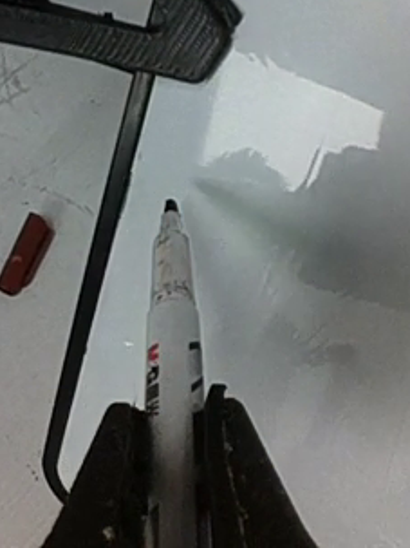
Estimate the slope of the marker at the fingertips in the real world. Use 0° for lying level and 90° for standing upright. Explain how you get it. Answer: Ends: upper 172,199; lower 174,547
Axis, lower to upper (right, down, forward): (-0.05, -0.66, 0.75)
Up: (-0.02, -0.41, -0.91)
Result: 24°
